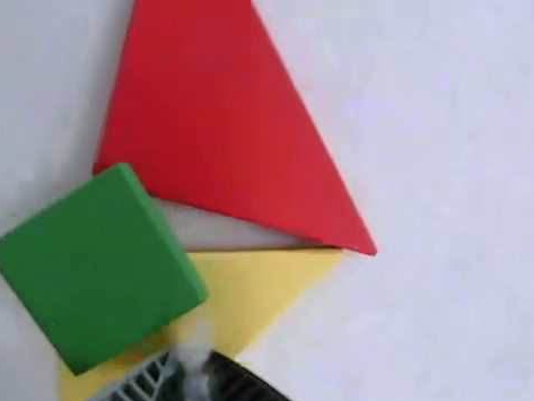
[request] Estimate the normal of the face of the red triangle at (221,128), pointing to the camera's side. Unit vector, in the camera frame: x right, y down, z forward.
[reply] [0.09, 0.04, -0.99]
